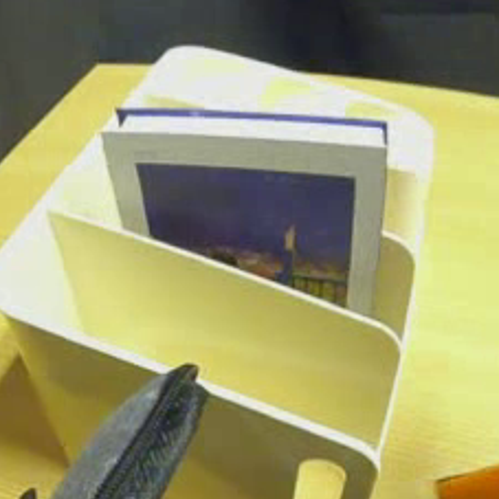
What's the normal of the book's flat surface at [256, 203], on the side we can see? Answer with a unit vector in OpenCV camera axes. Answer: (-0.24, 0.62, -0.75)
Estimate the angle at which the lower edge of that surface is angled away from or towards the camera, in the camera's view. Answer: away by 35°
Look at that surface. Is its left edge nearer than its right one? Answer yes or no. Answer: no
